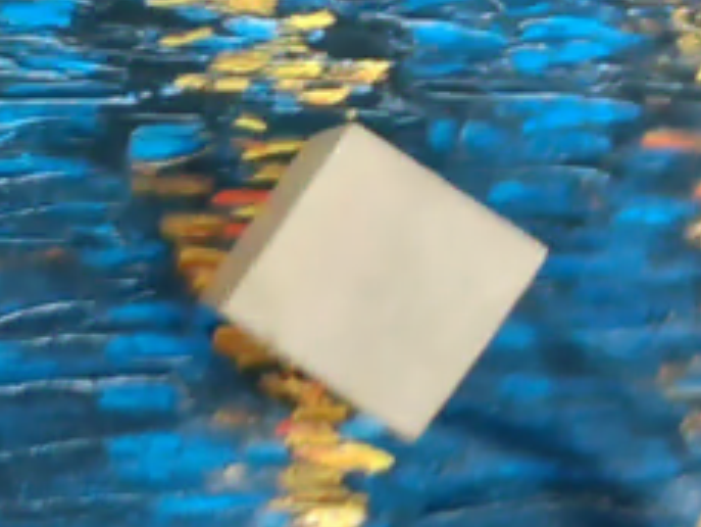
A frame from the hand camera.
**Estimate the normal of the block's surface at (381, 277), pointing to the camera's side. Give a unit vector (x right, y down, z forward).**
(0.21, 0.03, -0.98)

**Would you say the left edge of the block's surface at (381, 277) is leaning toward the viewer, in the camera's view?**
yes

